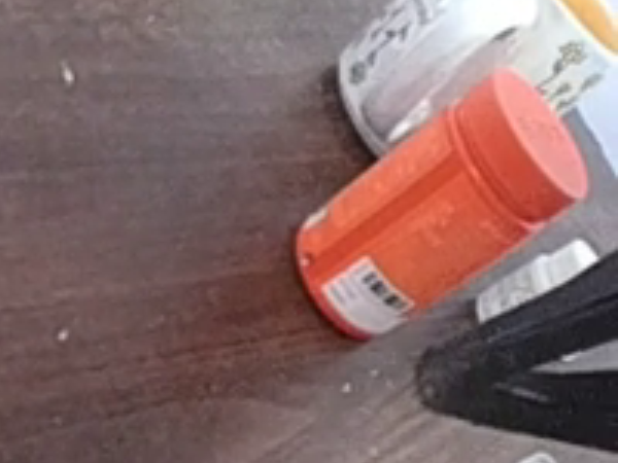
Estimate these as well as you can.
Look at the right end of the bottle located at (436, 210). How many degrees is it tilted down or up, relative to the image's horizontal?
36 degrees up

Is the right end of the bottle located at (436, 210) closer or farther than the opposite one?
Closer

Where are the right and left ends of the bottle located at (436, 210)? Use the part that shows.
(559, 119) and (311, 297)

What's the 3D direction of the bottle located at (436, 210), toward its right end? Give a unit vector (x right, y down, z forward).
(0.70, -0.50, -0.51)

